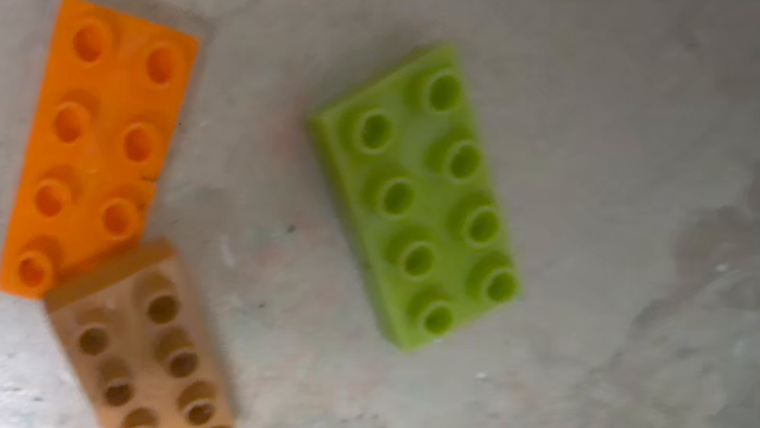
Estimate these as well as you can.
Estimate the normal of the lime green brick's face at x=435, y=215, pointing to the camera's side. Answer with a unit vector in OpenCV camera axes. (0.51, 0.21, -0.83)
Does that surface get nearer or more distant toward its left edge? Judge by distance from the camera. Nearer
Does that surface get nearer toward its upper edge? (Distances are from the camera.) Yep
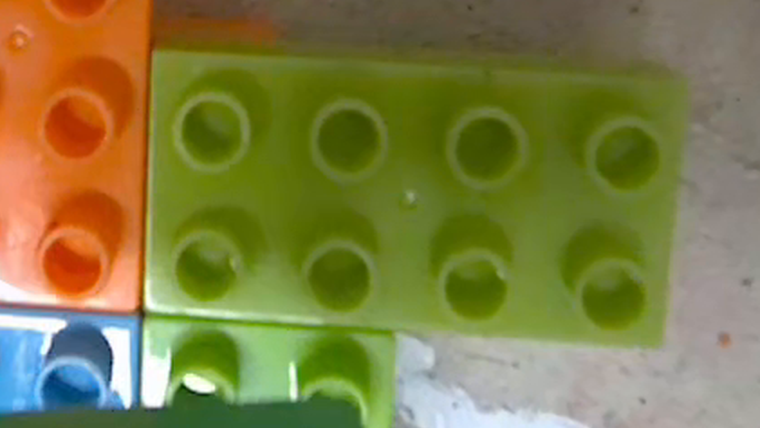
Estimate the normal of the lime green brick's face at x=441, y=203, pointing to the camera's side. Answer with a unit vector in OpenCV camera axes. (0.10, 0.32, -0.94)
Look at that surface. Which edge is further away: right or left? Right
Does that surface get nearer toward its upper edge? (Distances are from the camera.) Yep
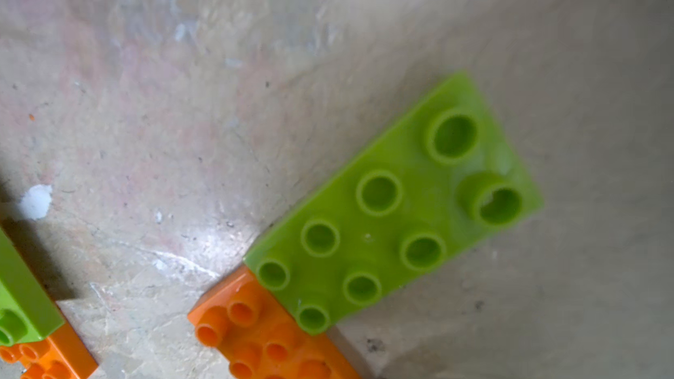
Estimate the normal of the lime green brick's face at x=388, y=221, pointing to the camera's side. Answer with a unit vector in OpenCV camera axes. (-0.09, 0.22, -0.97)
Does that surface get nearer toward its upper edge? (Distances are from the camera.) Yep
